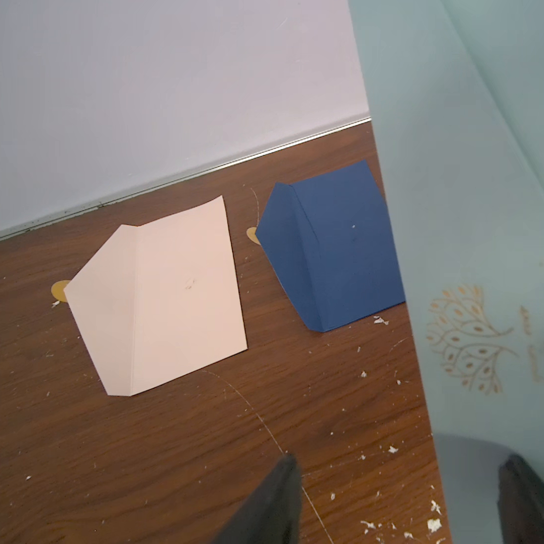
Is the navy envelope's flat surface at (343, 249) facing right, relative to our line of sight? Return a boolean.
false
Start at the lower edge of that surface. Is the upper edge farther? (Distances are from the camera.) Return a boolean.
true
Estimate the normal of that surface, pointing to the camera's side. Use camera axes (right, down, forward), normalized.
(-0.36, -0.56, -0.75)
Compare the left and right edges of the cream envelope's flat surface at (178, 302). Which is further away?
the left edge
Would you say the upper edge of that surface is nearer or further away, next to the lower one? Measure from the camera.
further away
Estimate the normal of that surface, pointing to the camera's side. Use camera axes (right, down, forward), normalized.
(-0.35, -0.57, -0.75)
